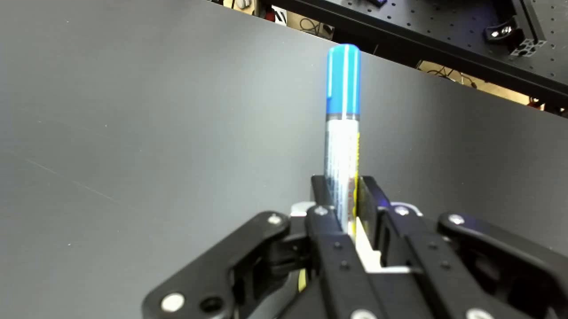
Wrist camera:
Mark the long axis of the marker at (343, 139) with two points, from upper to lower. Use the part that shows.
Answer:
(342, 44) and (343, 230)
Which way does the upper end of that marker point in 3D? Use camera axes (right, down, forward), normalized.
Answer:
[0.01, -1.00, 0.07]
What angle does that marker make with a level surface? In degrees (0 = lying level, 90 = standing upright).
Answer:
21°
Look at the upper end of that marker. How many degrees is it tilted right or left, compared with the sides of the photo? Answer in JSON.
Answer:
{"direction": "none", "degrees": 0}
